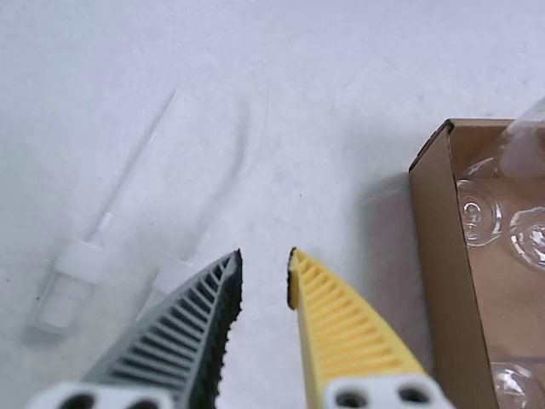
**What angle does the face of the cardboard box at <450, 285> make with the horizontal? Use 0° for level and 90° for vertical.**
88 degrees.

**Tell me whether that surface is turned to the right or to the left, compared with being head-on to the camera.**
Left.

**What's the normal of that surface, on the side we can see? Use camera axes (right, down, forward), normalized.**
[-1.00, -0.03, 0.00]

